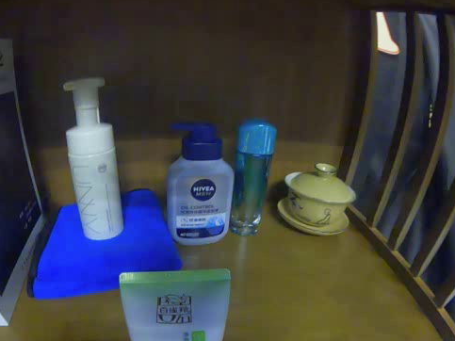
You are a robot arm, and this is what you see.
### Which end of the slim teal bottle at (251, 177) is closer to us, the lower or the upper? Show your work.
Ends: upper (258, 120); lower (242, 235)
Axis, lower to upper (right, down, forward): x=0.07, y=-0.90, z=-0.42
Result: Upper

